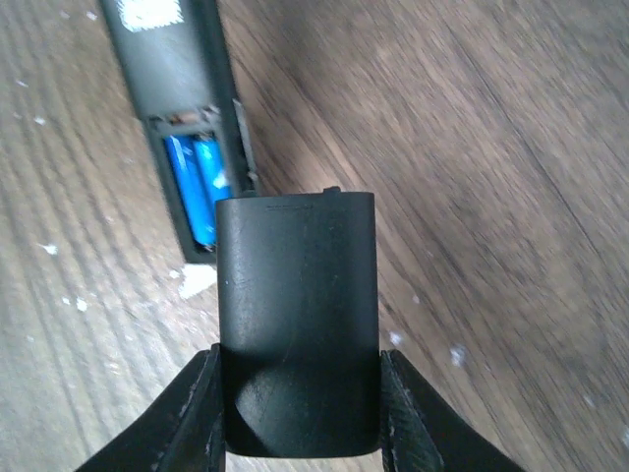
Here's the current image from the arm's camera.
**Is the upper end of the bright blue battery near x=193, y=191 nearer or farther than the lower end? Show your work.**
Ends: upper x=177, y=134; lower x=208, y=245
Axis, lower to upper (right, down, forward): [-0.18, -0.93, -0.32]
Result: nearer

